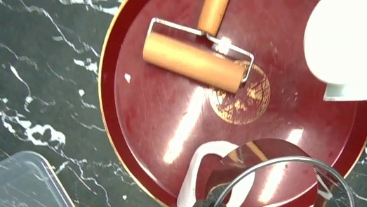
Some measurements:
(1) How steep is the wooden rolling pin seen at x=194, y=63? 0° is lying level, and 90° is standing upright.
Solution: 0 deg
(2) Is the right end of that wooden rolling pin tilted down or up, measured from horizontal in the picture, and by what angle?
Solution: Down by 20 deg
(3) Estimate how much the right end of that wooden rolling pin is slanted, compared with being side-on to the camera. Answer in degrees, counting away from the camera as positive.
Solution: -5
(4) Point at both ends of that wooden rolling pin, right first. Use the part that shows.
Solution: x=241, y=81 and x=144, y=45
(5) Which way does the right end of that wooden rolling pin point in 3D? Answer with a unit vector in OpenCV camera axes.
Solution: (0.94, 0.33, -0.08)
